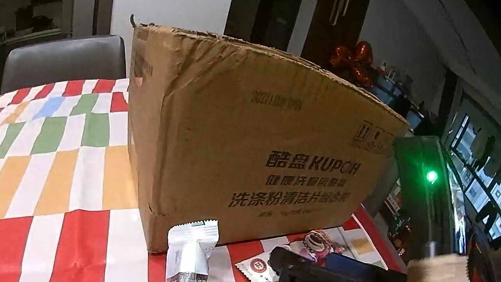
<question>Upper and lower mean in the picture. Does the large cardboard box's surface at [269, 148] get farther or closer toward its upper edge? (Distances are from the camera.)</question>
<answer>Closer.</answer>
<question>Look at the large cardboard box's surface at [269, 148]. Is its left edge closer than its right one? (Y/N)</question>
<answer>Y</answer>
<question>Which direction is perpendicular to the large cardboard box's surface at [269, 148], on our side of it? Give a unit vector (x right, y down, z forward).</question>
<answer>x=0.42, y=0.55, z=-0.73</answer>
